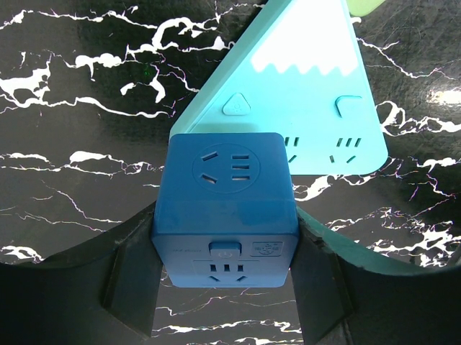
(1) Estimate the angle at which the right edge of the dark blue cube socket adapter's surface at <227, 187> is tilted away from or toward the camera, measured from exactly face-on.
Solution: toward by 1°
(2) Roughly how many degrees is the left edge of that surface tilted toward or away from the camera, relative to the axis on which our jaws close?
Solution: away by 1°
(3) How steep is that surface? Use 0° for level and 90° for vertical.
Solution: 68°
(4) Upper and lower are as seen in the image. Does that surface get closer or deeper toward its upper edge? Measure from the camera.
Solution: deeper
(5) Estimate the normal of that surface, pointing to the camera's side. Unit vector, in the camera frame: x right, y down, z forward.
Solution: x=-0.01, y=-0.60, z=-0.80
